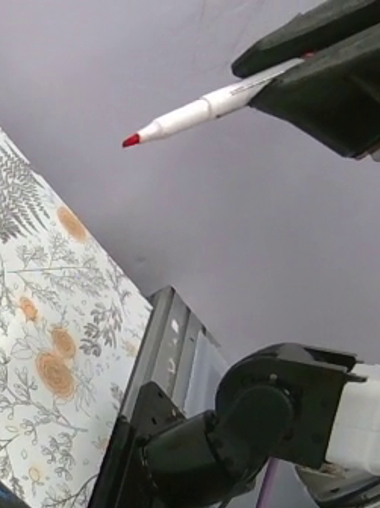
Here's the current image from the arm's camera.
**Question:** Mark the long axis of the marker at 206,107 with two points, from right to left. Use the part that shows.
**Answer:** 302,62 and 123,146

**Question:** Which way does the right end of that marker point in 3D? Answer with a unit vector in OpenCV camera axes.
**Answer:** x=0.87, y=-0.38, z=0.31

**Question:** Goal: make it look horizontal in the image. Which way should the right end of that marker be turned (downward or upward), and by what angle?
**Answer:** Turn it 25 deg down.

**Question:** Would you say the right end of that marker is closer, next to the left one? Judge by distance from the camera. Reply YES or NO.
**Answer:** NO

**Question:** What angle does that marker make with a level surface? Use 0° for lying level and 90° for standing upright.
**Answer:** 55 deg.

